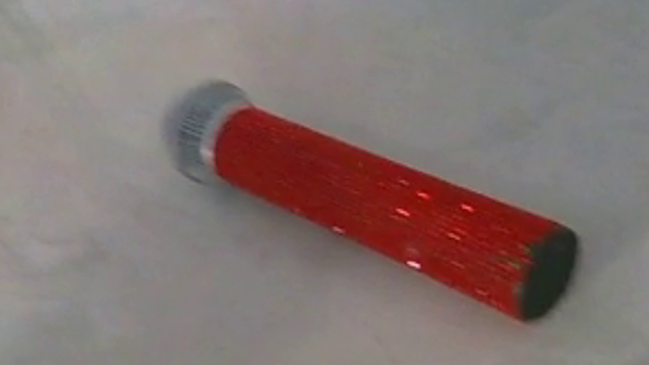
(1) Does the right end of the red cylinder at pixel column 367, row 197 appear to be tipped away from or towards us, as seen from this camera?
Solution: Towards
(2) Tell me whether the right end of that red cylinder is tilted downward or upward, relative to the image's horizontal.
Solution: Down
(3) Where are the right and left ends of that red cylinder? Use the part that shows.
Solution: column 567, row 289 and column 169, row 107
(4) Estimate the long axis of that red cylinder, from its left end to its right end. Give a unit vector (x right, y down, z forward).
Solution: [0.69, 0.32, -0.65]
